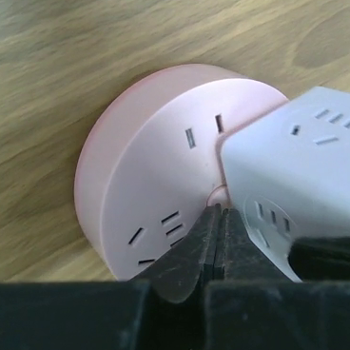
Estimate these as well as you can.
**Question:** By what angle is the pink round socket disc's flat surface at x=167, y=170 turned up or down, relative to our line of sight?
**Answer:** 22° down

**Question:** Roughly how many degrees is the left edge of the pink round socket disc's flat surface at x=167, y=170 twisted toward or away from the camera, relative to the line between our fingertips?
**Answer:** 36° toward

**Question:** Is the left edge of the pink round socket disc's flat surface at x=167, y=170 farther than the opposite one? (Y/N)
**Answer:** N

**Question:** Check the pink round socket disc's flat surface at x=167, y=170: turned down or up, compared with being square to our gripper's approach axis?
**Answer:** up

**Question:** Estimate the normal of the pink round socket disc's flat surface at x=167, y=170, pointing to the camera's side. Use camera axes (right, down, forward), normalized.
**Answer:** (0.47, 0.35, -0.81)

